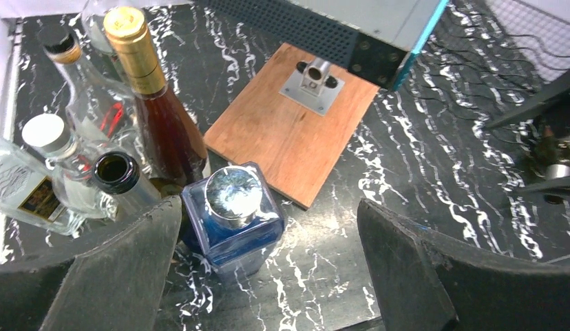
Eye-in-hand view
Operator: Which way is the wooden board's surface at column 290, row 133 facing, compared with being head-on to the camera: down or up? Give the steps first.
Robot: Normal (right, down, forward): [0.14, -0.41, -0.90]
Result: Up.
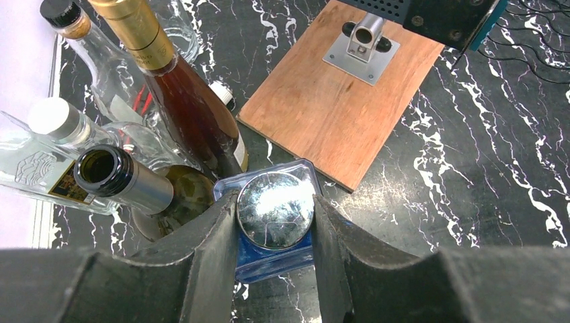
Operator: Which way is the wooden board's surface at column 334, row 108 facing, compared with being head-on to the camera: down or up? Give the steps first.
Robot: Normal (right, down, forward): [-0.02, -0.33, -0.94]
Result: Up.
